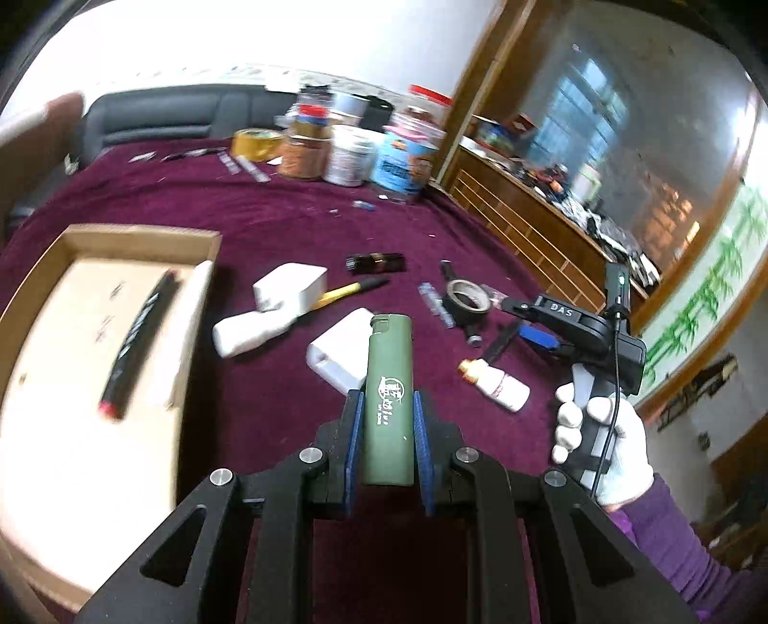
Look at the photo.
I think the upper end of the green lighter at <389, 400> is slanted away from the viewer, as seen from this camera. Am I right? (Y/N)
Y

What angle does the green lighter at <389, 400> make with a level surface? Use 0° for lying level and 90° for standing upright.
8 deg

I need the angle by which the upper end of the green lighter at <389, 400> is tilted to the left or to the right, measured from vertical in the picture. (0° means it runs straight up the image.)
2 deg to the right

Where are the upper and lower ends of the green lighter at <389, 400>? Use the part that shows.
<392, 314> and <386, 486>

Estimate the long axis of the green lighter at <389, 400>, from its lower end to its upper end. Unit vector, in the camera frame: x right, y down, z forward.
[0.04, -0.77, 0.64]

